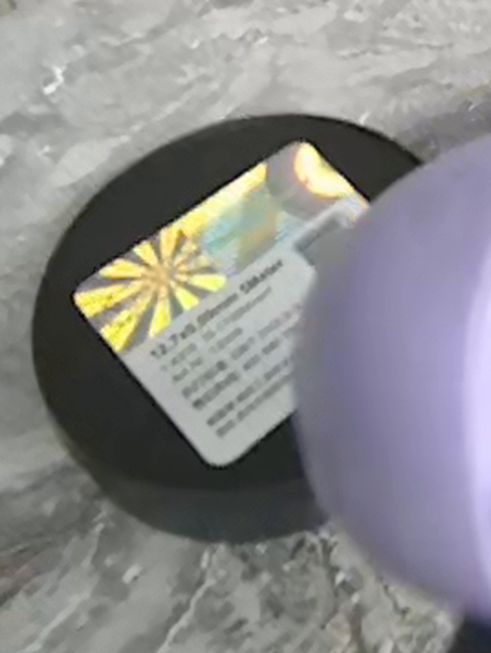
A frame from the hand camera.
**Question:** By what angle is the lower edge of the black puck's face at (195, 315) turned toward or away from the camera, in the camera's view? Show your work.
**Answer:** Normal (right, down, forward): [-0.09, -0.55, -0.83]
Result: 34° toward

